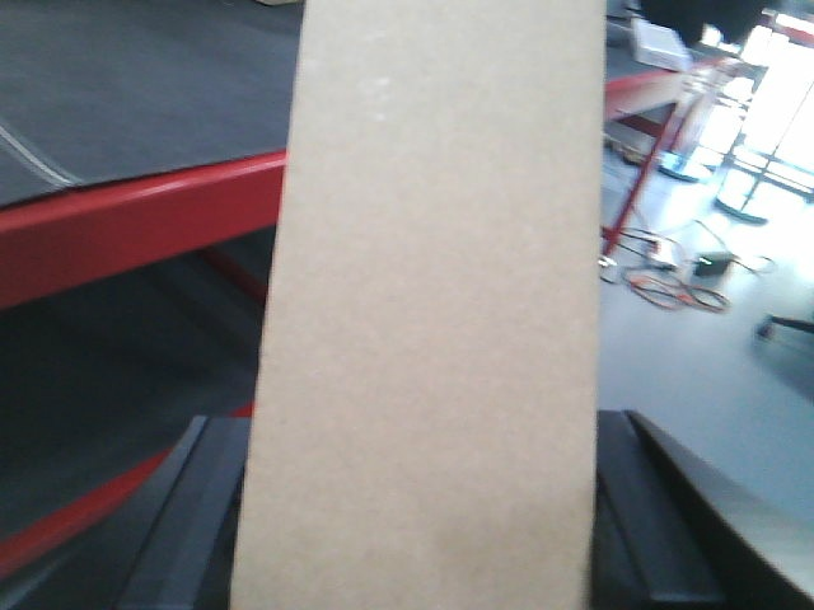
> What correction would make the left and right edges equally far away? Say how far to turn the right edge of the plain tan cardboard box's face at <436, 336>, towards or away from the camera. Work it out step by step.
Normal (right, down, forward): (0.03, -0.13, -0.99)
Result: Turn it towards the camera by 4 deg
